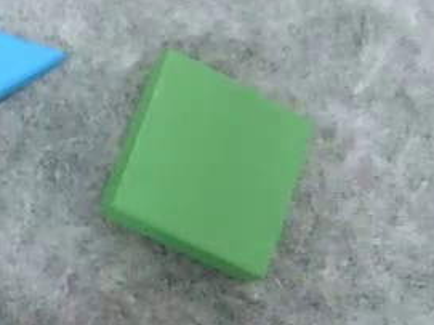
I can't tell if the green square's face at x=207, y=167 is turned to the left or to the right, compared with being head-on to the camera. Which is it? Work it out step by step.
Normal (right, down, forward): (0.46, -0.20, -0.86)
Result: To the right

